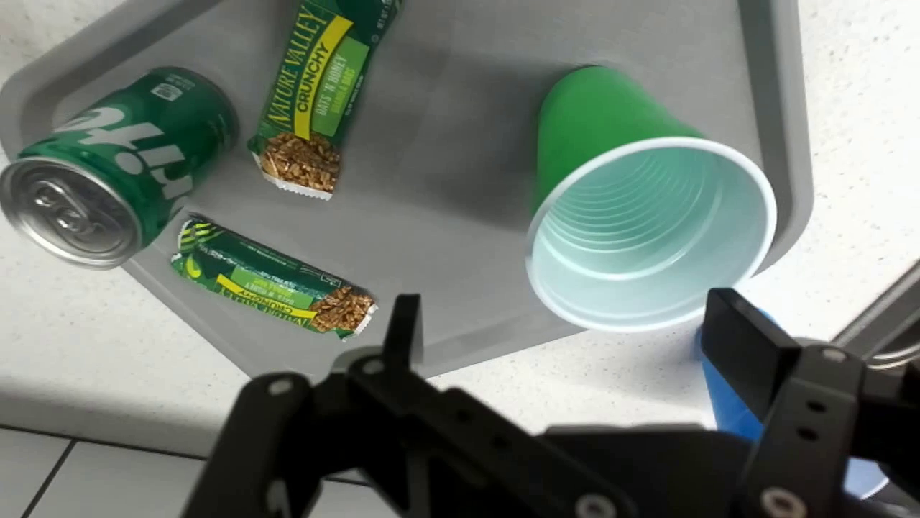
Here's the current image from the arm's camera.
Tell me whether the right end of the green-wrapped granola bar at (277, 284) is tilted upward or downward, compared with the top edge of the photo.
Down
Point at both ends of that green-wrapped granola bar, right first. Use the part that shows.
(370, 322) and (173, 242)
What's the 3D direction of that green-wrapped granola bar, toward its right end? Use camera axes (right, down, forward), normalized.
[0.86, 0.41, 0.32]
